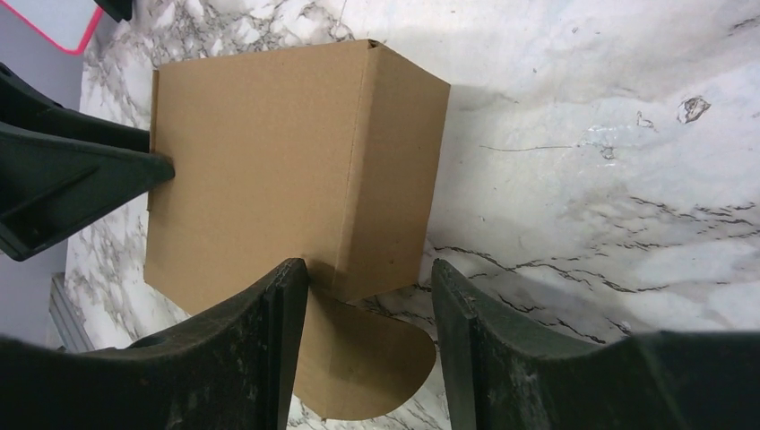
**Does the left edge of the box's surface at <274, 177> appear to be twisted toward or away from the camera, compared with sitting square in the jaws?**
away

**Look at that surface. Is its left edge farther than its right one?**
yes

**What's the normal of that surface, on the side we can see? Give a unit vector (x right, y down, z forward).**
[-0.62, 0.02, -0.78]

